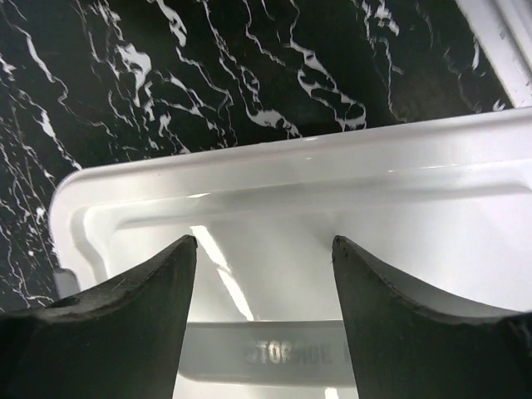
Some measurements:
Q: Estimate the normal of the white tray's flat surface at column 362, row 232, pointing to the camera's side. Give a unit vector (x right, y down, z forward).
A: [-0.23, 0.16, -0.96]
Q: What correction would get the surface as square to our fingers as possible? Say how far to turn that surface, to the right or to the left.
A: Turn it to the right by 16 degrees
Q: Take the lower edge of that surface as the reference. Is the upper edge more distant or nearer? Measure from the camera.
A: Nearer
